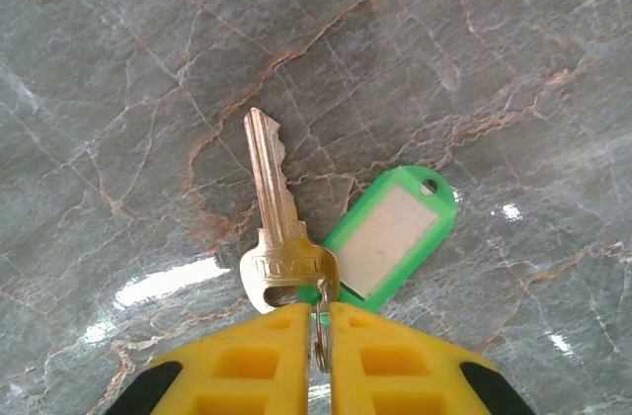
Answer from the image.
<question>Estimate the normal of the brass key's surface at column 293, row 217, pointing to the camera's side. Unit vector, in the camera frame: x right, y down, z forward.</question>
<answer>x=-0.01, y=0.32, z=-0.95</answer>
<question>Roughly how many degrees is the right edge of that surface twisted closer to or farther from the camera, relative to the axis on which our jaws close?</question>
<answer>0 deg</answer>
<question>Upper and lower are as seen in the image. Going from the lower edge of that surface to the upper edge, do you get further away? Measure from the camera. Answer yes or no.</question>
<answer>no</answer>
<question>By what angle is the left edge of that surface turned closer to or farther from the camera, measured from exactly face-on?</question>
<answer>4 deg farther</answer>
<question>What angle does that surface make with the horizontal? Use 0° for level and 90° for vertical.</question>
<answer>5 deg</answer>
